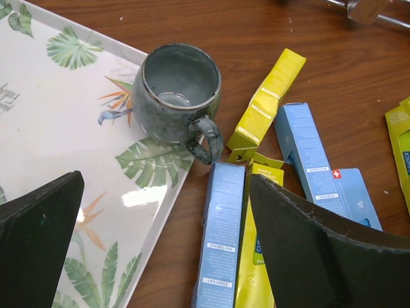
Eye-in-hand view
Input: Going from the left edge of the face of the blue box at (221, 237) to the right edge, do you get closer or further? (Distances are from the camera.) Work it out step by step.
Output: Normal (right, down, forward): x=0.15, y=-0.38, z=-0.91
Result: Further.
